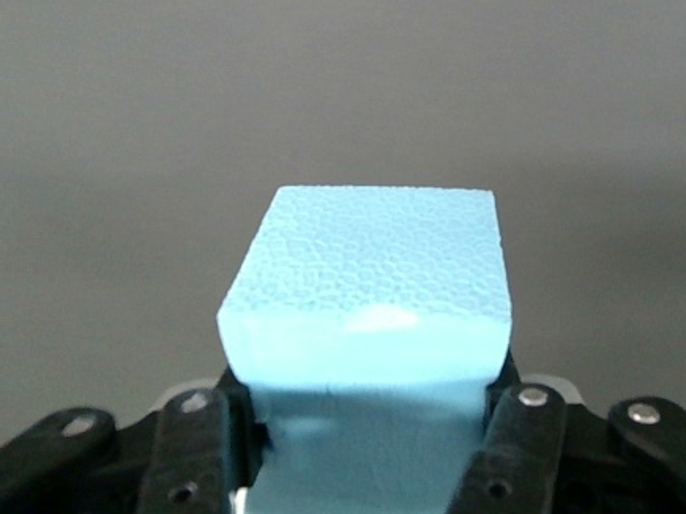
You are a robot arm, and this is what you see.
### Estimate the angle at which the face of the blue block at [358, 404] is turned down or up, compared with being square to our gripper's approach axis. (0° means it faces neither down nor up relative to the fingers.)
19° down

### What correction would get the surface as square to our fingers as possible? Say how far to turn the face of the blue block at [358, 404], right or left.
turn it 1° left

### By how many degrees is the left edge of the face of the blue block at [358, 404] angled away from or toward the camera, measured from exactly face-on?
4° away

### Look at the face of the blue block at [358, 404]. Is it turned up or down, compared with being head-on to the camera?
down

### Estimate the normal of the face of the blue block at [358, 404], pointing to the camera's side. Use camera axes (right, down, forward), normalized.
(-0.08, 0.56, -0.82)

